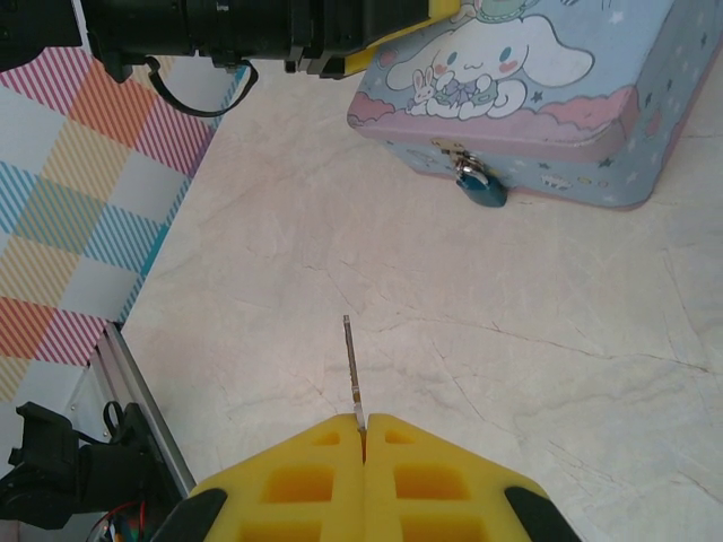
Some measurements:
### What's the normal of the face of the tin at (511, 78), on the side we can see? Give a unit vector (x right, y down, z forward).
(-0.66, -0.29, -0.69)

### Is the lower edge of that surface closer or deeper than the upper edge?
Closer.

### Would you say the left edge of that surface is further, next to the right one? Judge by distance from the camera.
Yep.

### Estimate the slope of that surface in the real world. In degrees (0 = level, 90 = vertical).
1°.

